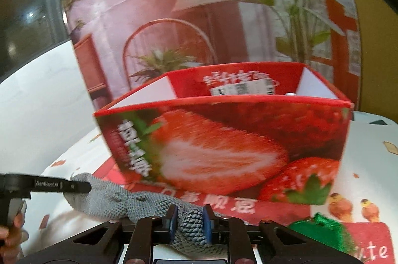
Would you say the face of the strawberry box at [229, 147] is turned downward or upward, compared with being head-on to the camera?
Downward.
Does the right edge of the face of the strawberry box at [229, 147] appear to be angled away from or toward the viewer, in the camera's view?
Toward the viewer.
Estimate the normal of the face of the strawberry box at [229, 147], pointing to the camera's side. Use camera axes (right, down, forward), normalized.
x=-0.34, y=0.48, z=-0.81
